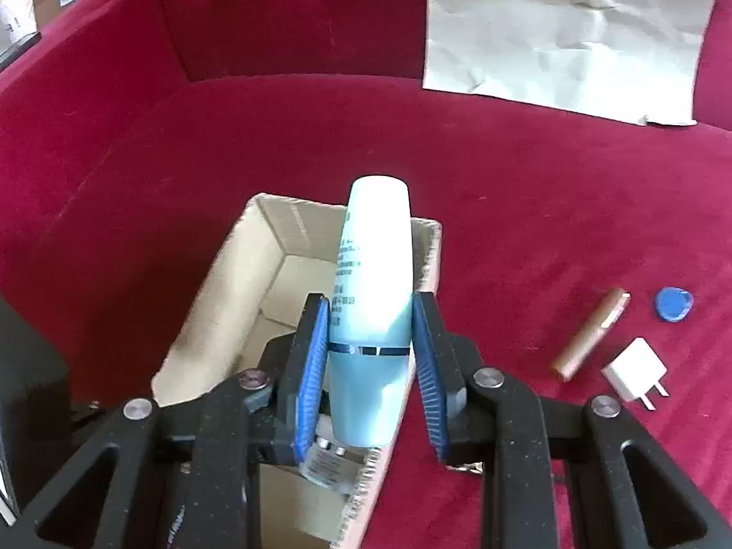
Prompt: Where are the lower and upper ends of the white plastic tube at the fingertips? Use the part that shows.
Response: (361, 447) and (379, 175)

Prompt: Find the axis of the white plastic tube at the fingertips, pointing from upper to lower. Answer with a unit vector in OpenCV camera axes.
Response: [-0.07, 0.99, -0.09]

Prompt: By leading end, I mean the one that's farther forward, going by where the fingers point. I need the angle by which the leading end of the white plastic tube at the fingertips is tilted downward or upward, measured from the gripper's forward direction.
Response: 60 degrees up

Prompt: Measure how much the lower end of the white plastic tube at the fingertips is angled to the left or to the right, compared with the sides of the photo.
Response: 4 degrees left

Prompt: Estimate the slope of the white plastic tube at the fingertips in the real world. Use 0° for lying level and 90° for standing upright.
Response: 24 degrees

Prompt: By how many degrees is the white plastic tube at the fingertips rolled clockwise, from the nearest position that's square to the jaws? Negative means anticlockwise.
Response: 4

